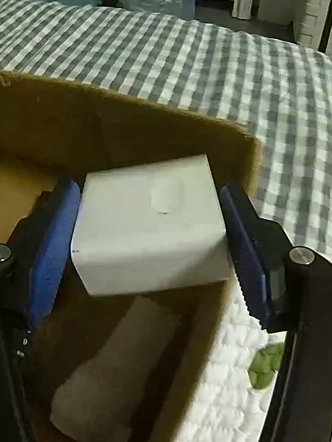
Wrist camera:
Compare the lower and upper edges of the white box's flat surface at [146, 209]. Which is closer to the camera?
The lower edge
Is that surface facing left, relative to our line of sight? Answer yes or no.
Yes
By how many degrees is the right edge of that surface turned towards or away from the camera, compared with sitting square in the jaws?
Towards the camera by 8°
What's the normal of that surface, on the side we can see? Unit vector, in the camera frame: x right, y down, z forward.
(-0.10, -0.61, -0.79)
